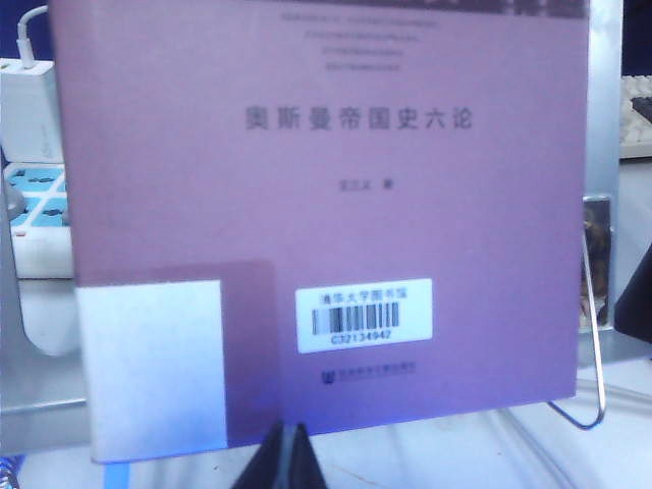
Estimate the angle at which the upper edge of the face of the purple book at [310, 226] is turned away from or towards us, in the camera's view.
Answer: towards by 5°
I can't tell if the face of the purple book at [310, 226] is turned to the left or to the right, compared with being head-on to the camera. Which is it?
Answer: right
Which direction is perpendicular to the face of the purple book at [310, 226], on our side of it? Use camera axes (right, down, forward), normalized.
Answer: x=0.23, y=0.12, z=-0.97
